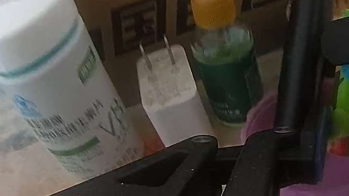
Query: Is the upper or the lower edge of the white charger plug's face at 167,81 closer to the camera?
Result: lower
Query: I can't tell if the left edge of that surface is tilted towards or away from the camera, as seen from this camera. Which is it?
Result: away
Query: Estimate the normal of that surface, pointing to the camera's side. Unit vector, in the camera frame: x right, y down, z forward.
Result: [-0.30, -0.66, -0.69]
